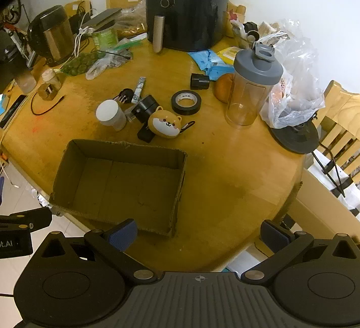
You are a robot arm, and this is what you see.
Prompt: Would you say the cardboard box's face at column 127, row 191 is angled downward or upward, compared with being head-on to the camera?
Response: Up

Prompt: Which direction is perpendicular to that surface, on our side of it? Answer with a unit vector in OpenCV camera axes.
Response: (-0.02, -0.43, -0.90)

